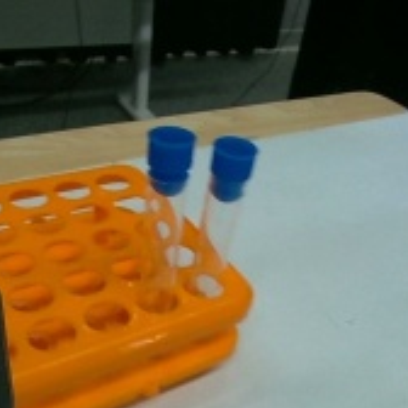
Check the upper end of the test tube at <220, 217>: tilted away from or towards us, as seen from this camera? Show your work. Ends: upper <238, 137>; lower <203, 295>
Axis, lower to upper (right, down, forward): x=0.15, y=-0.79, z=-0.60
Result: Towards
